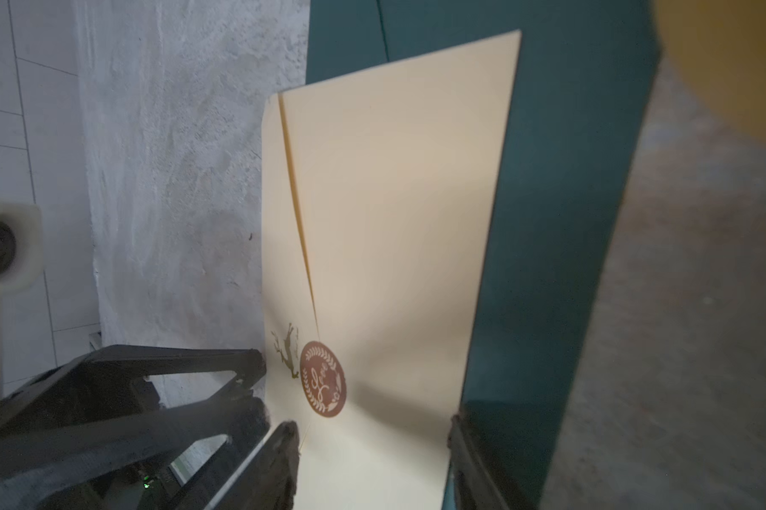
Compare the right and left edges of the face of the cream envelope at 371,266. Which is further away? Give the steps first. Normal (right, down, forward): x=-0.56, y=0.08, z=-0.82
Result: Left.
